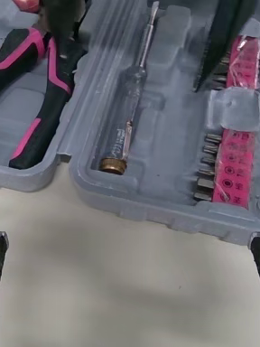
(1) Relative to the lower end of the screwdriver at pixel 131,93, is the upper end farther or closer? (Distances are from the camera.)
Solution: farther
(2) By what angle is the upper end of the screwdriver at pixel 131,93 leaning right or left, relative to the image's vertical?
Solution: 15° right
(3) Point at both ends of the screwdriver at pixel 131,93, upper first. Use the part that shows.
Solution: 155,0 and 110,173
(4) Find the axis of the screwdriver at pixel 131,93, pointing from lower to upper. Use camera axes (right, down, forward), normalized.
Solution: [0.19, -0.82, 0.54]
